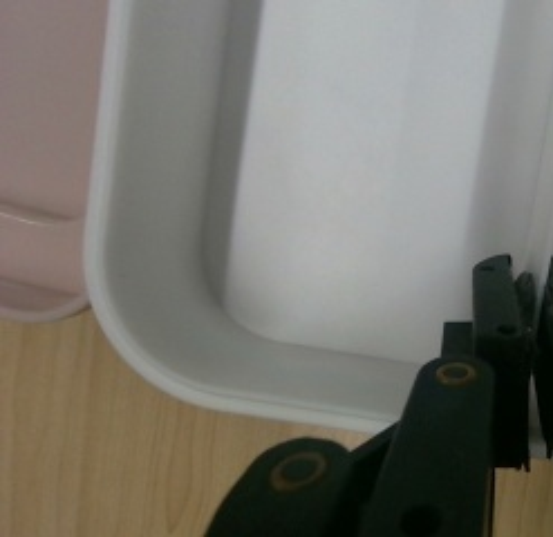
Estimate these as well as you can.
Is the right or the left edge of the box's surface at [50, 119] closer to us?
Right.
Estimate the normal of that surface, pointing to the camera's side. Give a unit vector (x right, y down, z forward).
[-0.40, -0.04, -0.92]
